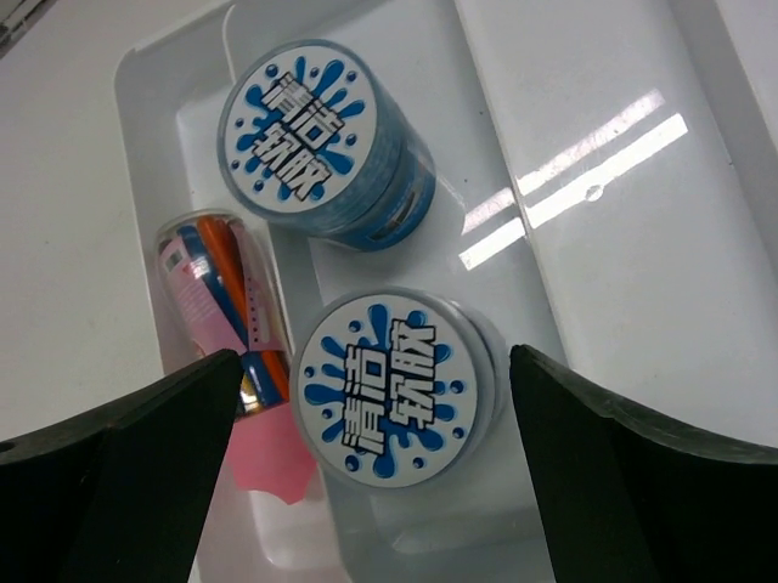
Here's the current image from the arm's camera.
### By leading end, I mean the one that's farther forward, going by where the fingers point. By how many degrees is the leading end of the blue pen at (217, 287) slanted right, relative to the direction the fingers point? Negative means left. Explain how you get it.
Ends: upper (184, 225); lower (248, 347)
Axis, lower to upper (right, down, forward): [-0.51, -0.85, 0.15]
Fingers: [0.00, -0.76, 0.65]
Result: -34

